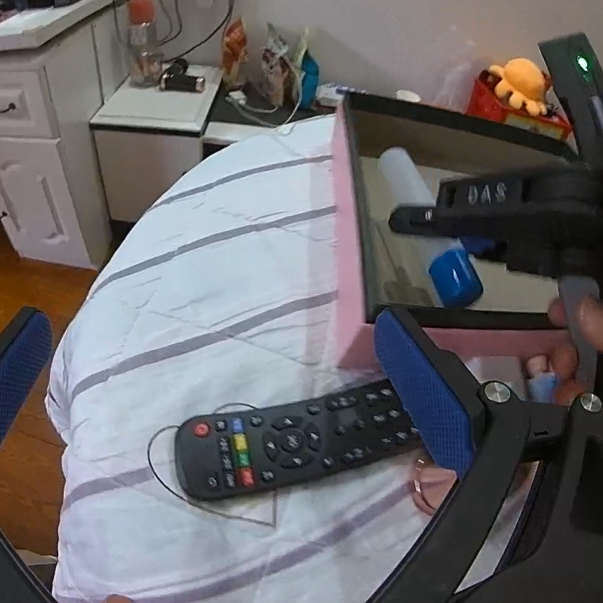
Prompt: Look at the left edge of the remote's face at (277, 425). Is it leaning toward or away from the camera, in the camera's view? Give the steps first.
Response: Normal (right, down, forward): [0.16, -0.55, -0.82]
Result: Toward

